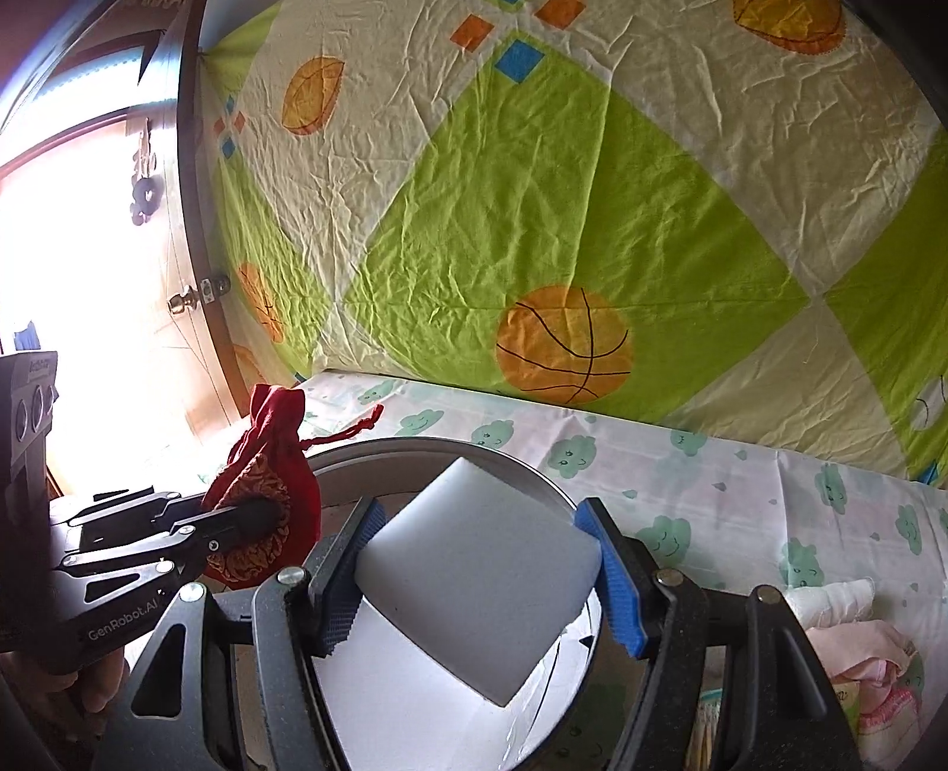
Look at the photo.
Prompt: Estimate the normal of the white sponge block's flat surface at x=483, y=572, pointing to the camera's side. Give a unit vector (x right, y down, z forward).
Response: (-0.01, -0.75, -0.66)

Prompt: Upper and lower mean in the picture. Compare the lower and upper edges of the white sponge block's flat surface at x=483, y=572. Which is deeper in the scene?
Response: upper

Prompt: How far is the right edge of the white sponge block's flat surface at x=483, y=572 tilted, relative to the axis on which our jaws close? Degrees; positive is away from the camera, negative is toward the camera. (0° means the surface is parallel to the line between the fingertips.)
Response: 0

